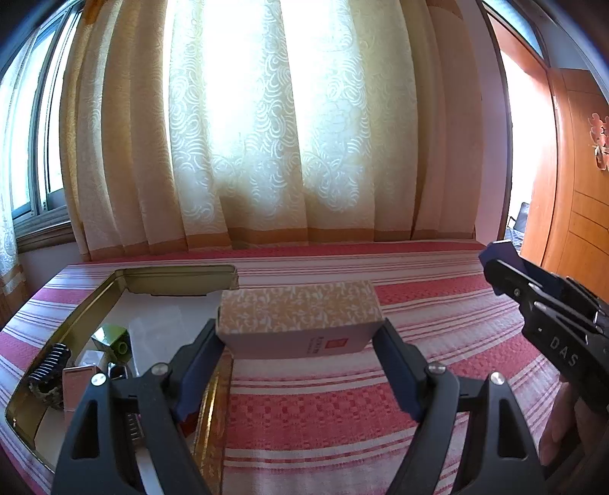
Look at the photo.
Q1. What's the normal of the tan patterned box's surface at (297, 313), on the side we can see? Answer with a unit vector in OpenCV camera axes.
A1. x=0.07, y=-0.73, z=-0.68

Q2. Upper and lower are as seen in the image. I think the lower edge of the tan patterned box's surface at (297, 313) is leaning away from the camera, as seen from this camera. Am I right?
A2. No.

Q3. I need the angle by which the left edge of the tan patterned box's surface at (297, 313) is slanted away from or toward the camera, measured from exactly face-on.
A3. Toward by 3 degrees.

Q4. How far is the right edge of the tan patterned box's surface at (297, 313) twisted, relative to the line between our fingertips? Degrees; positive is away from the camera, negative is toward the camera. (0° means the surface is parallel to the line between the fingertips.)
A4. 2

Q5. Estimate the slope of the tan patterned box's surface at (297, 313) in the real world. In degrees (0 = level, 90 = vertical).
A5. 22 degrees.

